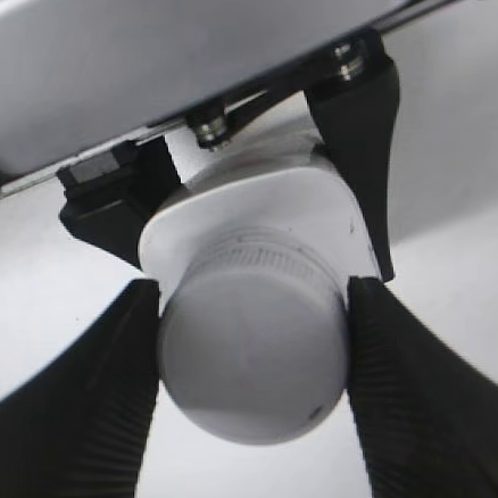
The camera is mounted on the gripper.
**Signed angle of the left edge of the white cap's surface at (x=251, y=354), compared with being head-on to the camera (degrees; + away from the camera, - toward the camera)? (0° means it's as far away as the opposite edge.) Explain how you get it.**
Normal (right, down, forward): (-0.13, 0.27, -0.95)
Result: 8

